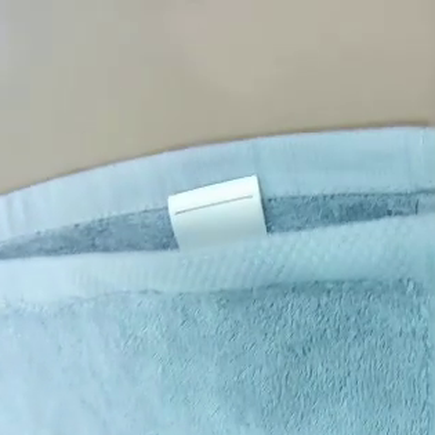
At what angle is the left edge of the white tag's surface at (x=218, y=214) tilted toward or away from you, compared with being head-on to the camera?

away by 22 degrees

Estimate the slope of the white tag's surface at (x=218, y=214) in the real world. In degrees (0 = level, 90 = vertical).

6 degrees

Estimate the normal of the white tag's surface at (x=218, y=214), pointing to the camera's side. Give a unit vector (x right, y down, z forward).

(-0.38, 0.06, -0.92)

